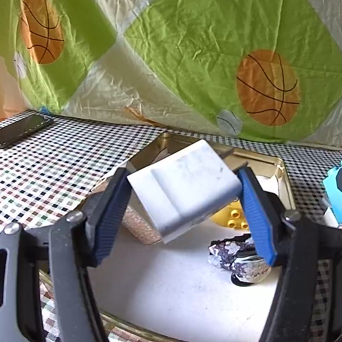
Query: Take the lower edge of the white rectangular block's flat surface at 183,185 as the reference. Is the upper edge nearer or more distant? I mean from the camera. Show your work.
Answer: Normal (right, down, forward): (-0.02, -0.50, -0.87)
Result: more distant
